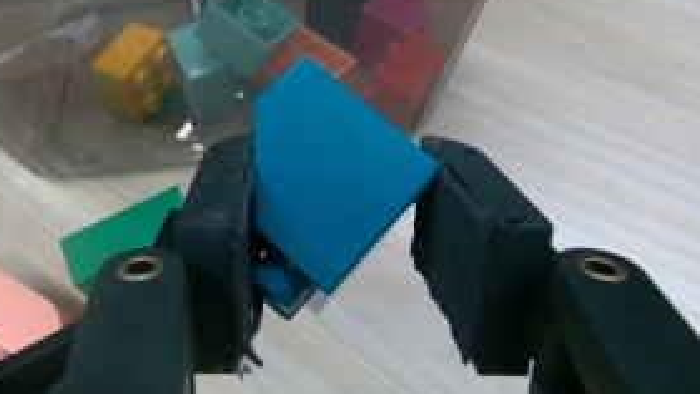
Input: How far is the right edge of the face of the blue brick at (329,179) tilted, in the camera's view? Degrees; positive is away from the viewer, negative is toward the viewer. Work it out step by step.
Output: Normal (right, down, forward): [-0.05, -0.11, -0.99]
Result: -5
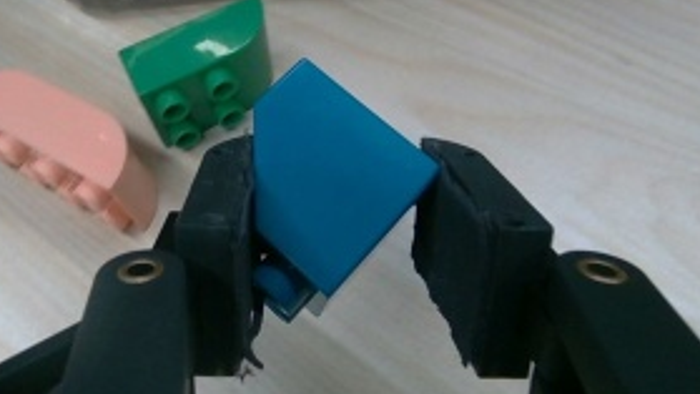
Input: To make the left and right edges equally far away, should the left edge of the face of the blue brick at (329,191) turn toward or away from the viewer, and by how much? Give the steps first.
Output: Normal (right, down, forward): [-0.04, -0.23, -0.97]
Result: turn it toward the viewer by 4°
